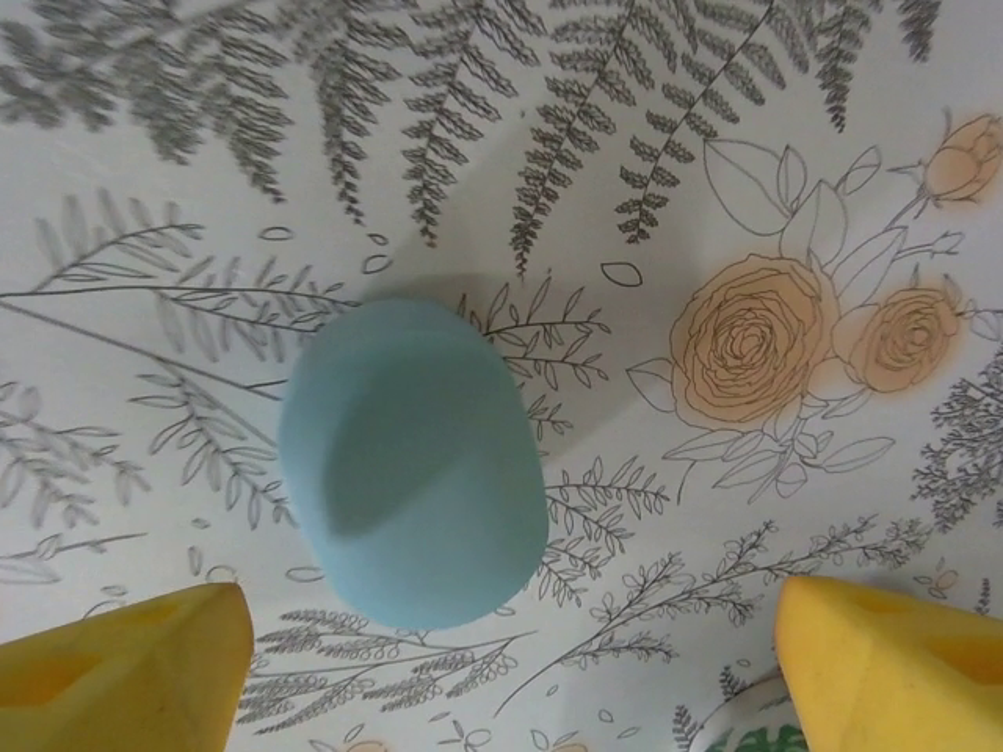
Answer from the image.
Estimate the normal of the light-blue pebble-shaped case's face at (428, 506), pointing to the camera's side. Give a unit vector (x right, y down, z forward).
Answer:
[0.22, 0.39, -0.90]
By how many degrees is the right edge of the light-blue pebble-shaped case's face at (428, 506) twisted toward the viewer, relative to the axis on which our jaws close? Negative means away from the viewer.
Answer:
-13
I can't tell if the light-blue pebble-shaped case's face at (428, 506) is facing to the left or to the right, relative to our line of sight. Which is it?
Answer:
Right
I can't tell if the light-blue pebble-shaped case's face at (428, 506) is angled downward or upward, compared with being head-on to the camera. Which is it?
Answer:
Down
